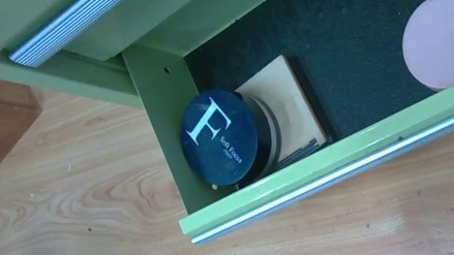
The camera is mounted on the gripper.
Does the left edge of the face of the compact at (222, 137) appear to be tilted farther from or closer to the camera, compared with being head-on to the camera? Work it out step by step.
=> Normal (right, down, forward): x=-0.64, y=-0.04, z=-0.77
Result: Farther from the camera.
